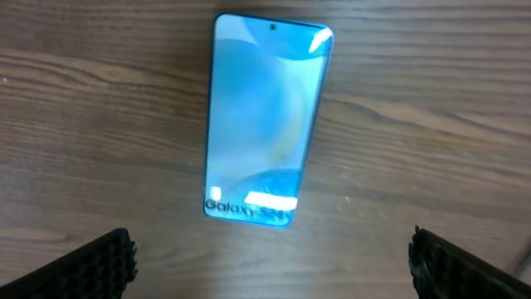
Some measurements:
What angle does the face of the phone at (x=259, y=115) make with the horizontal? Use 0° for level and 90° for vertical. 1°.
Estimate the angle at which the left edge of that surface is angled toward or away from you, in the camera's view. 5° away.
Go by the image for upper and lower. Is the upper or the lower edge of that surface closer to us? Upper.
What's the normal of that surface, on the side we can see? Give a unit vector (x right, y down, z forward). [-0.06, 0.40, -0.91]
